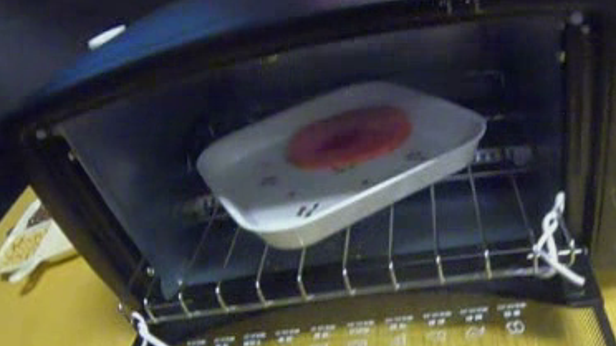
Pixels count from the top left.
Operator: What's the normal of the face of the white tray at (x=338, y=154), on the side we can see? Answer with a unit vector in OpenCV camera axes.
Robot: x=-0.29, y=-0.80, z=-0.53
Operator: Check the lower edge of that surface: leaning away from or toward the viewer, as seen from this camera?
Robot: Toward the viewer
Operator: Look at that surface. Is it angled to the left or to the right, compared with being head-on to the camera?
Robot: To the left
